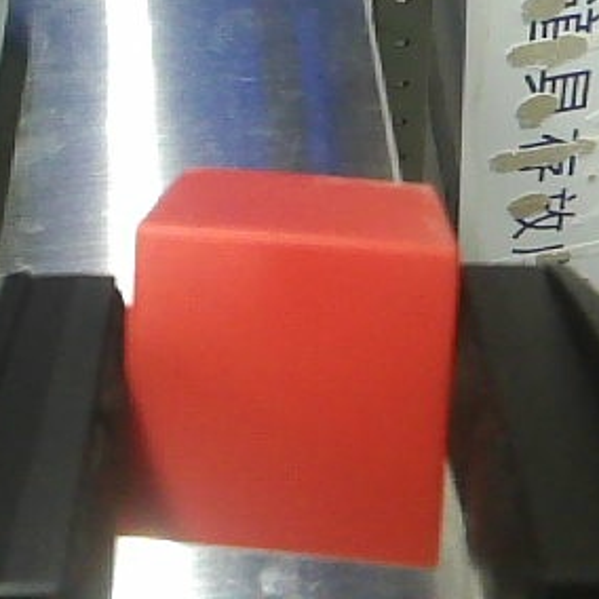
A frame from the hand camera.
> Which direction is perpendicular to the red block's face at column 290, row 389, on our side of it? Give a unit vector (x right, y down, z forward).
x=-0.05, y=0.33, z=-0.94
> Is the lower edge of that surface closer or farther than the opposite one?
Farther.
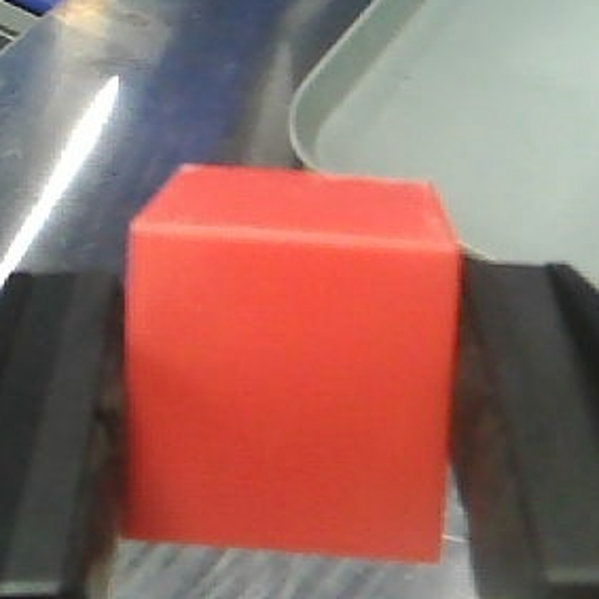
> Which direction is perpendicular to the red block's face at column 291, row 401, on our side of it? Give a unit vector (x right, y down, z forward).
x=0.06, y=0.52, z=-0.85
